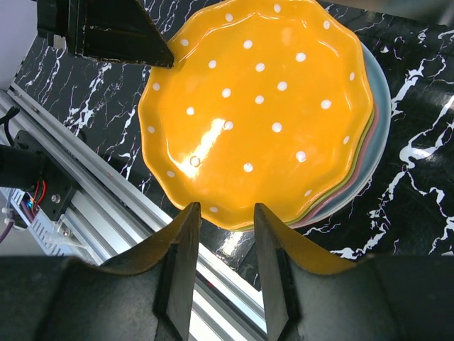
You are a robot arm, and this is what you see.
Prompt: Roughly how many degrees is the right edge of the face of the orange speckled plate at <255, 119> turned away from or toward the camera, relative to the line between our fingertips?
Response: Toward by 20°

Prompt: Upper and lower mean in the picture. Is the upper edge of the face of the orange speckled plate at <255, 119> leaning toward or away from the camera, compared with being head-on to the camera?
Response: Away

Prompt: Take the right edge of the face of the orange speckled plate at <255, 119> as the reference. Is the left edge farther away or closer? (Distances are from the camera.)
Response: Farther away

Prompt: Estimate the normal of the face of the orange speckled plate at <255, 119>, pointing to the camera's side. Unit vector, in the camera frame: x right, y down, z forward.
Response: (-0.36, -0.08, -0.93)

